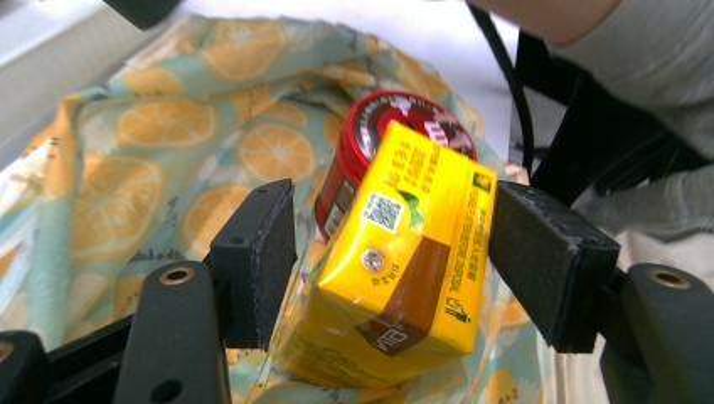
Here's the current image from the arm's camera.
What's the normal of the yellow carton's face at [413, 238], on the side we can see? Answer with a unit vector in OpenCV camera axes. [0.29, -0.52, -0.80]
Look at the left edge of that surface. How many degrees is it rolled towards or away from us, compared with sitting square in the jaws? towards by 17 degrees
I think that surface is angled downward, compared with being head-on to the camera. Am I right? no
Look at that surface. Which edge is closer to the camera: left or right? left
